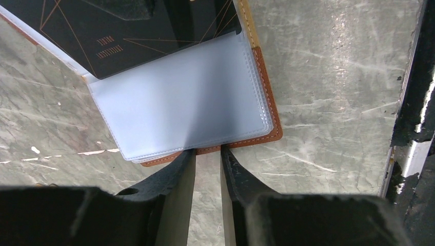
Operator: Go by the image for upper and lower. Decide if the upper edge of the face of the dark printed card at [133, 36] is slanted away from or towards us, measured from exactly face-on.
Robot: Towards us.
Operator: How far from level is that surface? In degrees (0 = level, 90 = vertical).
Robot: 24°.
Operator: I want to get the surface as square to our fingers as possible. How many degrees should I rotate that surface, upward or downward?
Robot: Turn it 4° upward.
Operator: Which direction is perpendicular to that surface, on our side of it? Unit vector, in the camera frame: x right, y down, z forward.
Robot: x=0.06, y=0.81, z=-0.58
